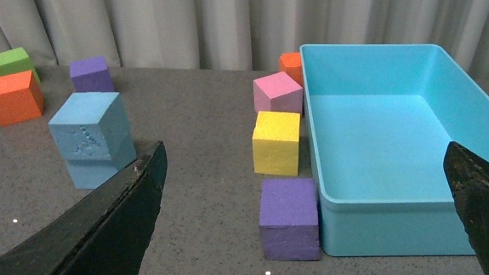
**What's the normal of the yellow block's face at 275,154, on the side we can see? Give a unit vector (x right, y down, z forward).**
[-0.18, 0.67, -0.72]

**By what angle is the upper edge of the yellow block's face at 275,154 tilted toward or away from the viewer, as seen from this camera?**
45 degrees toward

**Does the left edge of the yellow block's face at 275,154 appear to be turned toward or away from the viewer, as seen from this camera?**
Away

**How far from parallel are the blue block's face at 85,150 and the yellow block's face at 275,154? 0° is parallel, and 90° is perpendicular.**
8 degrees

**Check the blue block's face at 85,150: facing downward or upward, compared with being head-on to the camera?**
Down

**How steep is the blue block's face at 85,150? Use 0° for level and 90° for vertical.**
88 degrees

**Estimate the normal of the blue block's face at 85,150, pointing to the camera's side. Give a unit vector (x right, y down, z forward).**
[-0.05, 0.68, -0.73]

